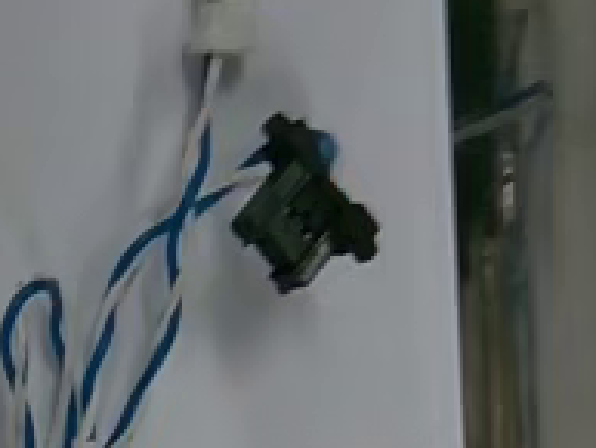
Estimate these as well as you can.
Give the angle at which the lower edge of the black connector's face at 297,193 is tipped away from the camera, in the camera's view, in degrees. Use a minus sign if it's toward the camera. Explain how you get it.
Normal (right, down, forward): [0.14, 0.03, -0.99]
Result: 0
